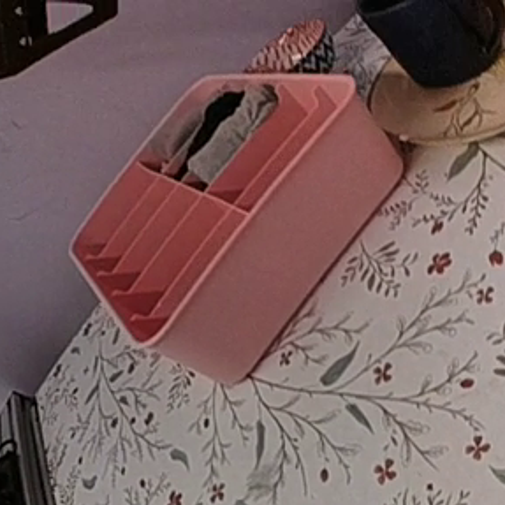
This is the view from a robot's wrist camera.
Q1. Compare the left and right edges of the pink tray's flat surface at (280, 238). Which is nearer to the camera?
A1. Left

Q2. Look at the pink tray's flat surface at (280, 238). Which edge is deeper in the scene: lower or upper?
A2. Lower

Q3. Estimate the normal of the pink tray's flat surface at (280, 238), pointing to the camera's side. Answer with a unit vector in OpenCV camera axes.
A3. x=0.49, y=0.27, z=-0.83

